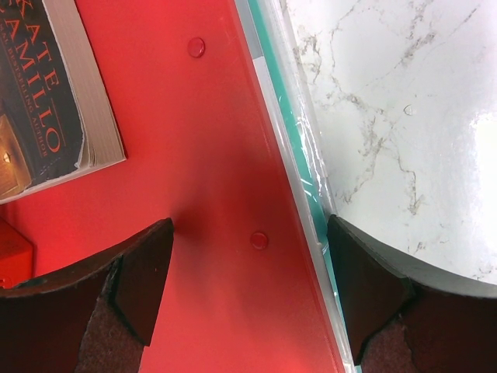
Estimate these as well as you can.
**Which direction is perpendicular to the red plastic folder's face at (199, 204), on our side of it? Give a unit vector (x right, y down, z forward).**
x=-0.33, y=0.19, z=-0.93

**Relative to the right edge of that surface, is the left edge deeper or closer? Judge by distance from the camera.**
Deeper

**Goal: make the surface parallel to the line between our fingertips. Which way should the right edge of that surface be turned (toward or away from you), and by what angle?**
Turn it 18 deg away from me

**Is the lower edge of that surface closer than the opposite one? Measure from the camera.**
No

